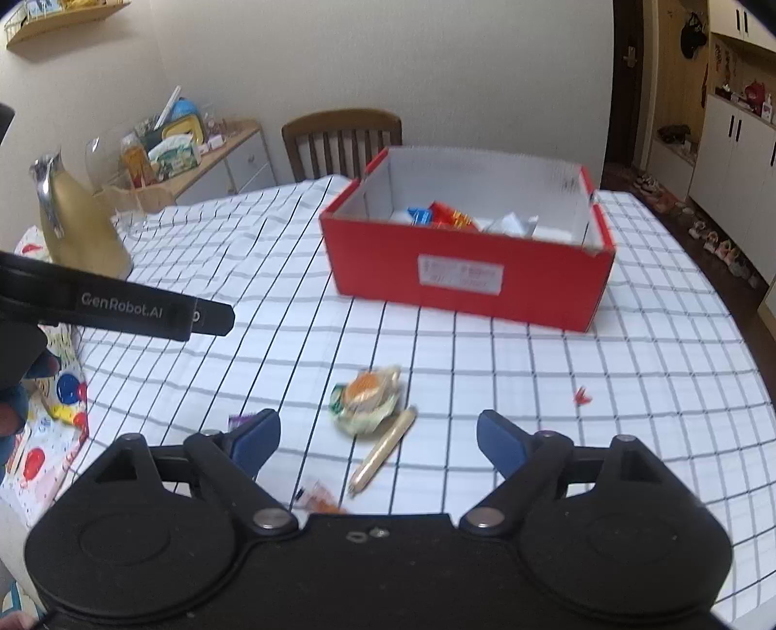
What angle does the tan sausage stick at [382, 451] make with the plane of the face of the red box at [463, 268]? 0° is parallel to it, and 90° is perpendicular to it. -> 74 deg
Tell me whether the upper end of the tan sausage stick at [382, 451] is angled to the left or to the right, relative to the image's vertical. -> Right
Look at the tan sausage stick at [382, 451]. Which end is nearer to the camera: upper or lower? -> The lower end
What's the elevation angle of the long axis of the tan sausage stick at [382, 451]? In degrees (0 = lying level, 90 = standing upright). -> 0 deg
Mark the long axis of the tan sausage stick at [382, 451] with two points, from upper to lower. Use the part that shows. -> [414, 407] and [348, 494]
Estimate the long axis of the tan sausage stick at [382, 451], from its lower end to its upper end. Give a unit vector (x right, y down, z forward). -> x=0.56, y=-0.63, z=0.54
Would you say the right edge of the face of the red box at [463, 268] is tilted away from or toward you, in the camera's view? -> Toward
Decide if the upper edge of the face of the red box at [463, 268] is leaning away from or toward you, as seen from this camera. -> Toward
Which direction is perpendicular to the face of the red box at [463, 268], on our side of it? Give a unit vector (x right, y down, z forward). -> x=-0.31, y=0.73, z=-0.61
